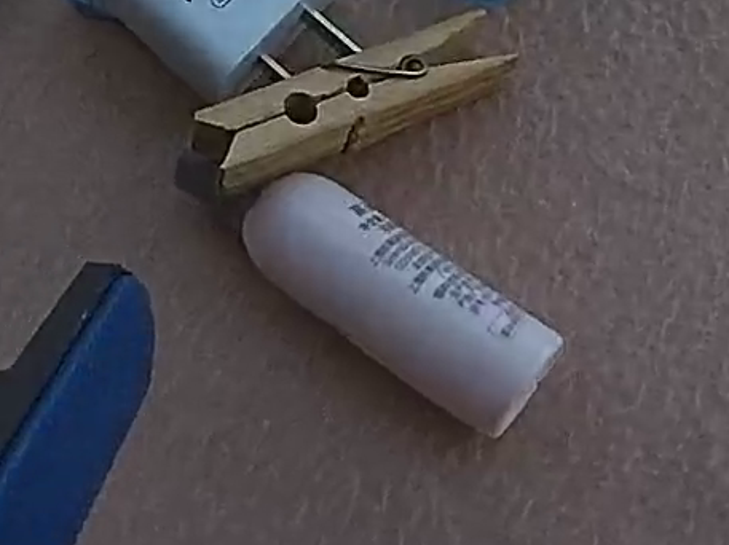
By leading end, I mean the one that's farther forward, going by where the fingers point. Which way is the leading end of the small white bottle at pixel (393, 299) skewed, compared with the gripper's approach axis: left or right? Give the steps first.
Ends: left (262, 193); right (528, 401)
Axis, right to left (right, down, forward): x=-0.76, y=-0.61, z=0.22
Fingers: x=0.10, y=-0.50, z=0.86
Result: left
